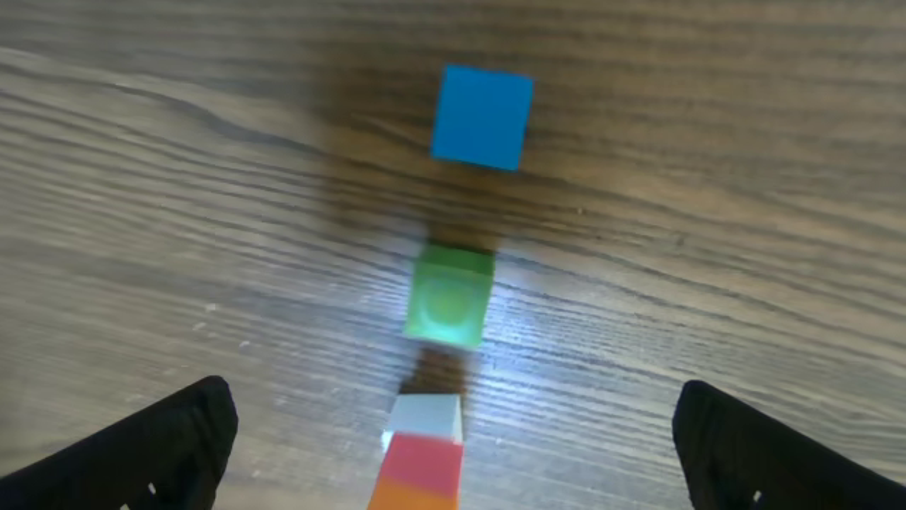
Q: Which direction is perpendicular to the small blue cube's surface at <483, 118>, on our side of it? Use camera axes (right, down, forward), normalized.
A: x=-0.11, y=0.22, z=-0.97
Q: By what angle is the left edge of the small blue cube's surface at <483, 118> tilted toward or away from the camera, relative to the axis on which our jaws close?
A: Away by 6 deg
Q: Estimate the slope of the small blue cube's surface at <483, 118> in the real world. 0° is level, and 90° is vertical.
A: 1 deg
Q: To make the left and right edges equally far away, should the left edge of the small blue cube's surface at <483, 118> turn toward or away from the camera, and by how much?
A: Turn it toward the camera by 3 deg
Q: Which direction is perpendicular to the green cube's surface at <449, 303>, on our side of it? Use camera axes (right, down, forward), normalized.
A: x=-0.08, y=0.24, z=-0.97
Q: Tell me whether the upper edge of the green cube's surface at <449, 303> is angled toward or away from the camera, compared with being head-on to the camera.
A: Toward
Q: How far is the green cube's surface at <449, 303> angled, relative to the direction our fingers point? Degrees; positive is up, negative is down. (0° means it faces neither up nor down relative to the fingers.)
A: 14
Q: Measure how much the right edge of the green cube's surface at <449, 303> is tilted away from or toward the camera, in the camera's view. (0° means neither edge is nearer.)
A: Toward by 5 deg
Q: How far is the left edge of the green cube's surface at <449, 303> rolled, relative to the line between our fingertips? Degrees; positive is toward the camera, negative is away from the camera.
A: -4
